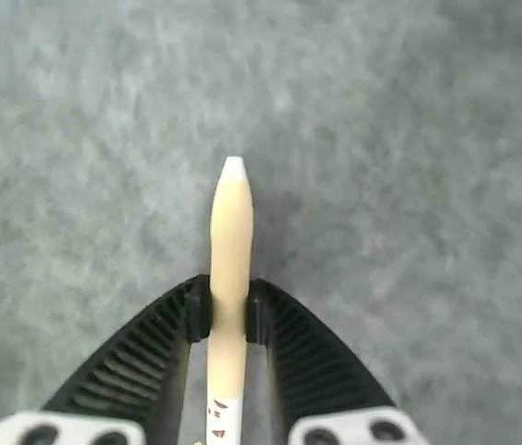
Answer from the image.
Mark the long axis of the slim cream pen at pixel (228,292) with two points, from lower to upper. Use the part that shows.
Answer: (221,444) and (235,156)
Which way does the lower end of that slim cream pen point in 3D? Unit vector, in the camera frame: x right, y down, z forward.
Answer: x=-0.06, y=0.98, z=0.17
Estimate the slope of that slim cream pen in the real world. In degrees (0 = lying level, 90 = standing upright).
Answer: 4°.
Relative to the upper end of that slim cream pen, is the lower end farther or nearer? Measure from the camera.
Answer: Farther.
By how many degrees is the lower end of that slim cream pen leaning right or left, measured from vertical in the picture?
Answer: 3° left.
